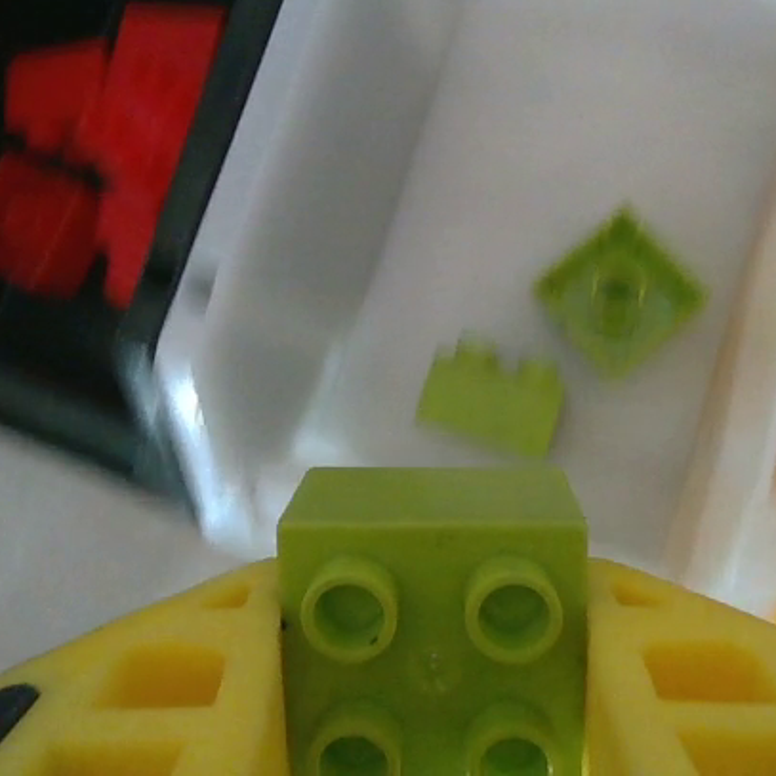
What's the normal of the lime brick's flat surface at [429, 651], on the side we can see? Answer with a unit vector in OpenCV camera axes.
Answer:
[-0.09, 0.18, -0.98]
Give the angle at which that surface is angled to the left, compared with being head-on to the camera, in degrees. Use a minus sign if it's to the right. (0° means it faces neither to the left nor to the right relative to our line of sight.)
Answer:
2
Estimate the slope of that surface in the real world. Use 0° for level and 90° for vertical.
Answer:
17°
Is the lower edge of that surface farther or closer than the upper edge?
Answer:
Farther
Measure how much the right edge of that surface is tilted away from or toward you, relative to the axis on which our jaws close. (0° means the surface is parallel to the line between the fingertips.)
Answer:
2° toward
